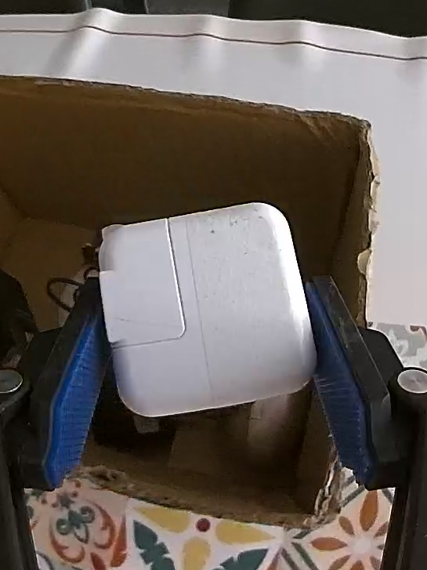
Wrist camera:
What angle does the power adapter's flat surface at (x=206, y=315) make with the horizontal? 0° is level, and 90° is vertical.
14 deg.
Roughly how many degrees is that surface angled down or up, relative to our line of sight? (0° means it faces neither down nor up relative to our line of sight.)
Up by 6 deg.
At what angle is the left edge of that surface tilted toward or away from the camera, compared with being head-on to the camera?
Away from the camera by 2 deg.
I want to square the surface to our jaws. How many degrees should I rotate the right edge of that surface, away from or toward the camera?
Turn it away from the camera by 2 deg.
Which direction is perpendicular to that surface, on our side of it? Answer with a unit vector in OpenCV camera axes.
x=-0.02, y=-0.16, z=-0.99
